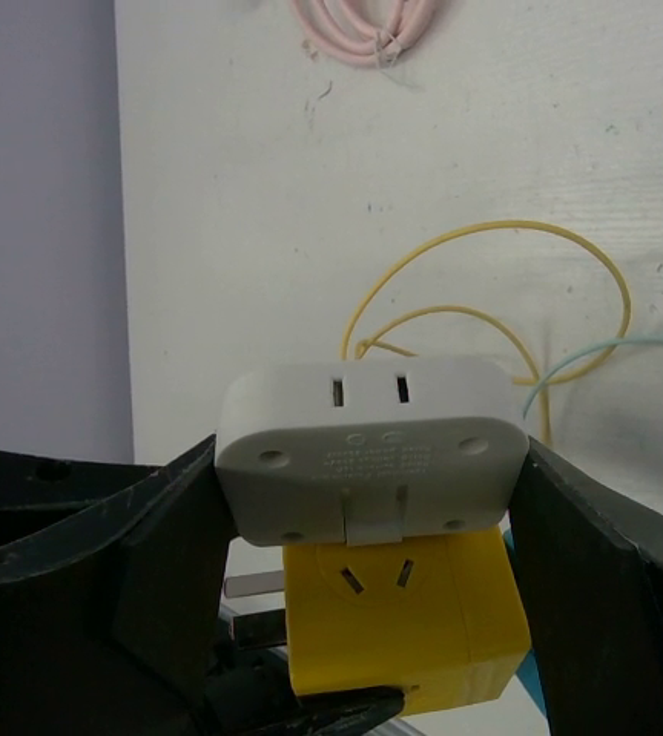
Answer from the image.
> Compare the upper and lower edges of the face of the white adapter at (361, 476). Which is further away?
the lower edge
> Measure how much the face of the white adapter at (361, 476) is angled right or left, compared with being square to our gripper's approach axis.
right by 5°
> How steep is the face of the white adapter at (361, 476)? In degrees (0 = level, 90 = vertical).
60°
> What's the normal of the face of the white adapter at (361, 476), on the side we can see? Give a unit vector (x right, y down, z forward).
[0.03, 0.73, -0.68]
